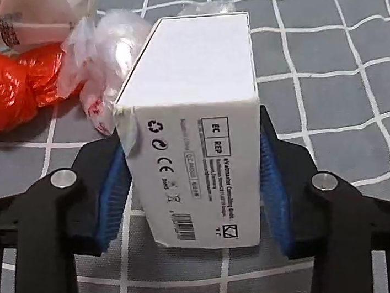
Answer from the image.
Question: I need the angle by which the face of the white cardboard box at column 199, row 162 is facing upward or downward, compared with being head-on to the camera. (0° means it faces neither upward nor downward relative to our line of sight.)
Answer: 43 degrees down

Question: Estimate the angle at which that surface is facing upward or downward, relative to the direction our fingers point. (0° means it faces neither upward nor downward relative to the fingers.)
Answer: 6 degrees down

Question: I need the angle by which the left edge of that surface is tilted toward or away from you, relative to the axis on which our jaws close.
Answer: 2 degrees away

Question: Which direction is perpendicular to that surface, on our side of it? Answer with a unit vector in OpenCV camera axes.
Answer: x=-0.04, y=0.64, z=-0.77

